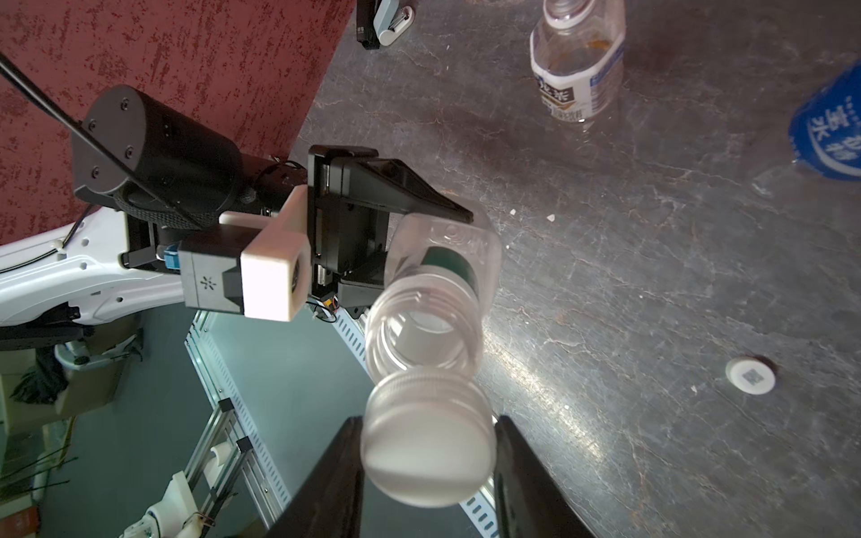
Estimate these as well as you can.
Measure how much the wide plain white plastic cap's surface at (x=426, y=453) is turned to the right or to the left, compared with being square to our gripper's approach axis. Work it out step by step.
Normal (right, down, forward): x=0.00, y=0.17, z=-0.98
Fingers: x=-0.01, y=-0.46, z=0.89
Result: 0°
